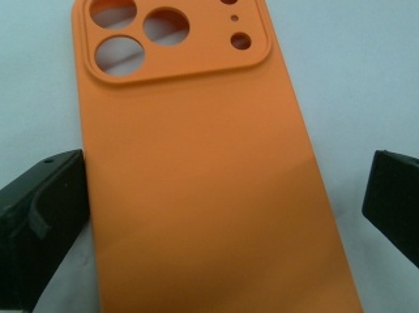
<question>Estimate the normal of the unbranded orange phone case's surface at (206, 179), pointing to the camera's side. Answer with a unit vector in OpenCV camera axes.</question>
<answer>(0.10, -0.25, -0.96)</answer>
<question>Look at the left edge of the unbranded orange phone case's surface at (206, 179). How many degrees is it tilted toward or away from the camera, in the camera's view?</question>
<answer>5 degrees toward</answer>
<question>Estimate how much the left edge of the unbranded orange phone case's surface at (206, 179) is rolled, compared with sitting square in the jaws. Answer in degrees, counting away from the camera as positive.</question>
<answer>-3</answer>
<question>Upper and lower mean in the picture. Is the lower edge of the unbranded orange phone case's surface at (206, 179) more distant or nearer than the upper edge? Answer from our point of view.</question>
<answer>nearer</answer>
